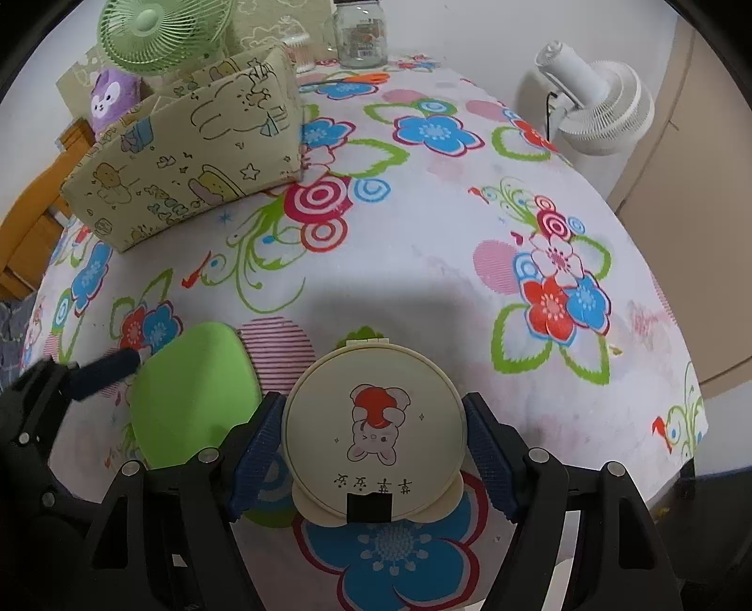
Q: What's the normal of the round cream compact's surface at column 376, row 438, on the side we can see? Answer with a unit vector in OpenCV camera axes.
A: x=-0.03, y=-0.35, z=-0.94
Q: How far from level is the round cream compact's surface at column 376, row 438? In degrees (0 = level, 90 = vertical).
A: 7 degrees
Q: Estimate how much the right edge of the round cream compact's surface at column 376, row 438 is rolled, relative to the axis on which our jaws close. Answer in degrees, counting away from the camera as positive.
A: -2
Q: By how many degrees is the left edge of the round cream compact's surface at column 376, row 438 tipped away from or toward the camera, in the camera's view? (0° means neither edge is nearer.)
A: Away from the camera by 1 degree
